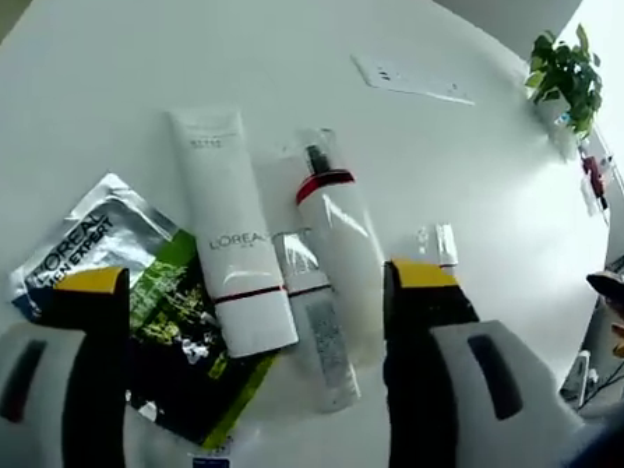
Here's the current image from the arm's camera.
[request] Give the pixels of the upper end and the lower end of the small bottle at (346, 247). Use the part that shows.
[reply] (311, 130) and (373, 363)
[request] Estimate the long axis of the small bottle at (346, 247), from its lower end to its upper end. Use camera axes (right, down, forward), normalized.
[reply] (-0.23, -0.94, 0.26)
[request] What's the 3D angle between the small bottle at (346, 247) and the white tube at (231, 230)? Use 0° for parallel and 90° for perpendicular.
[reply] 7°
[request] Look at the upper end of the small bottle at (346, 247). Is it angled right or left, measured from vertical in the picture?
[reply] Left
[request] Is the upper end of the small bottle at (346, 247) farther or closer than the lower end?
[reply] Farther
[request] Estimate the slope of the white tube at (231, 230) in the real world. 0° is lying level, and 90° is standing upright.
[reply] 7°
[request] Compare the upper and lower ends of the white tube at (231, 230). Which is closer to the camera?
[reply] The lower end
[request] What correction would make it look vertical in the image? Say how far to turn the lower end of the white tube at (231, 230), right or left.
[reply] Turn it left by 12°
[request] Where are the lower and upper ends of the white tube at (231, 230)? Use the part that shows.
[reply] (260, 352) and (208, 105)
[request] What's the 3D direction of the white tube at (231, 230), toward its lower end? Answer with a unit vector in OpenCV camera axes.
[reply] (0.32, 0.89, -0.33)
